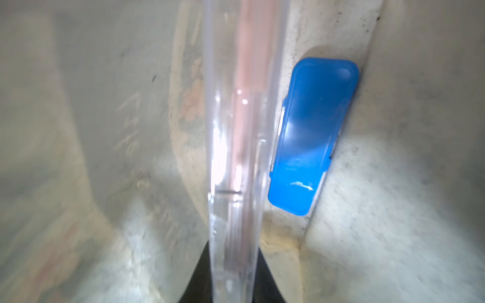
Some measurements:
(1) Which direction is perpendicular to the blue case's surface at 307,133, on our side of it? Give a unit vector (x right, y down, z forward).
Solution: (-0.29, 0.38, -0.88)
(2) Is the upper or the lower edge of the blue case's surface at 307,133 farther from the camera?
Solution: Lower
